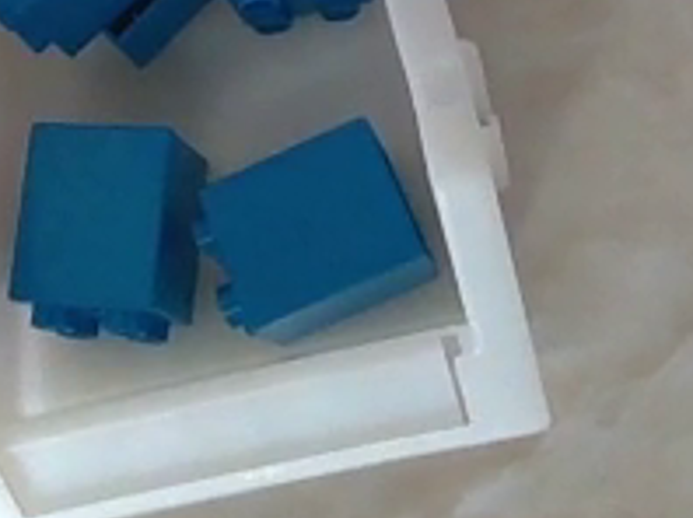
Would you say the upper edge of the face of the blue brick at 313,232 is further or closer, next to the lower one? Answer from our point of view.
further
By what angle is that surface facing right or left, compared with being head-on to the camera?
left by 11 degrees
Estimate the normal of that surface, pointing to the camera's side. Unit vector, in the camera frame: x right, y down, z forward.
[-0.17, -0.14, -0.98]
